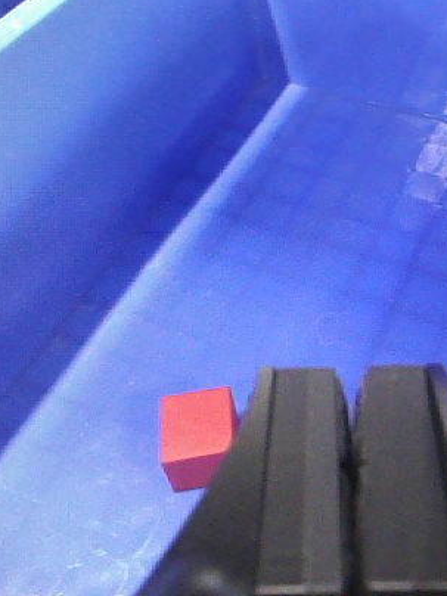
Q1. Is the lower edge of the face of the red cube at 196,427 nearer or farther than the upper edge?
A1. Nearer

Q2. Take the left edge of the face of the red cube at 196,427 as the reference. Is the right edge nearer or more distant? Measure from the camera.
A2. Nearer

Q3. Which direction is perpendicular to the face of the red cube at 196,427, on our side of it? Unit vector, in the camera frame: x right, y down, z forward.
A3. [-0.12, -0.64, -0.76]

